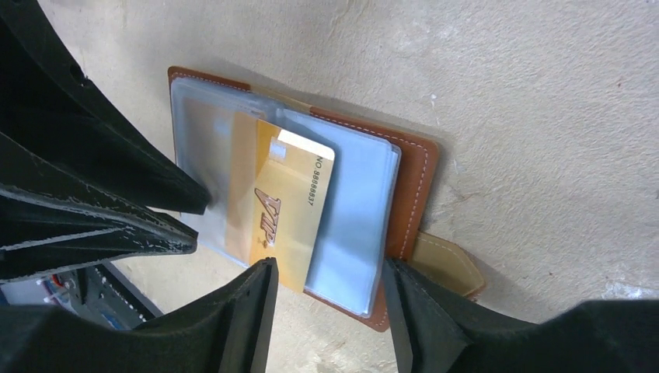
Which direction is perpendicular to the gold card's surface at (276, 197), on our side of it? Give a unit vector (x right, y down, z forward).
x=-0.47, y=0.33, z=-0.82
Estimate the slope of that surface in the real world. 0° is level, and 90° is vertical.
5 deg
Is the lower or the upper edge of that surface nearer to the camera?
upper
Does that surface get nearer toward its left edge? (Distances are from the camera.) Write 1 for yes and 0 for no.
0
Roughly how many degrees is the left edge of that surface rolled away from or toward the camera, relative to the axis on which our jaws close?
27 deg away
